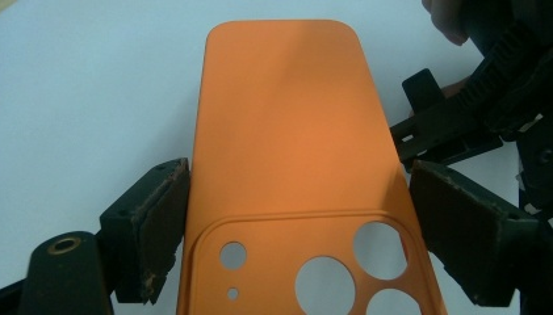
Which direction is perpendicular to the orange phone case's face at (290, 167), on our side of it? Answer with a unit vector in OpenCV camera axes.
x=0.02, y=-0.52, z=-0.85
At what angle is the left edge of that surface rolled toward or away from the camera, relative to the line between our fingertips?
1° toward
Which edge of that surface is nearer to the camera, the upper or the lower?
Lower
